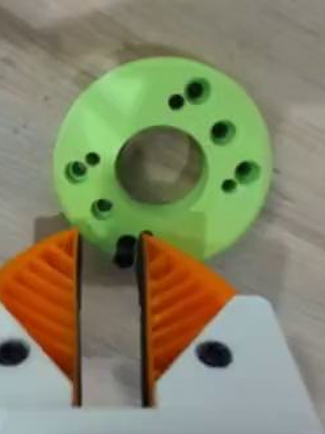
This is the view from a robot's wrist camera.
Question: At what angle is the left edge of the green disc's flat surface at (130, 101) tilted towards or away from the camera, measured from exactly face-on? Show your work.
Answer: Normal (right, down, forward): x=0.07, y=0.31, z=-0.95
Result: towards the camera by 1 deg

